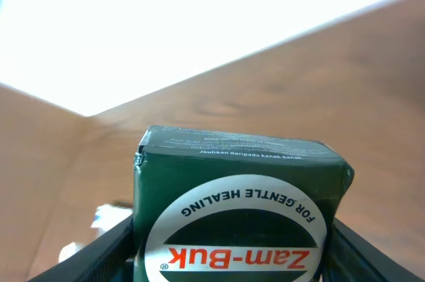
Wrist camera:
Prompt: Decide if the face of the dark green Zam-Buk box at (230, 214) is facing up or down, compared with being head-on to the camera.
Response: Down

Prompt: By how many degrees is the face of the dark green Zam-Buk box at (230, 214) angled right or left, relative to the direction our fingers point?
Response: 6° right

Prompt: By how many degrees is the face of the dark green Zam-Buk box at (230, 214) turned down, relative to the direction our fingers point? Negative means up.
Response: -9

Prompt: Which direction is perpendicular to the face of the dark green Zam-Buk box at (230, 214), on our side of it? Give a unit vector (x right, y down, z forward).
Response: (0.02, 0.27, -0.96)

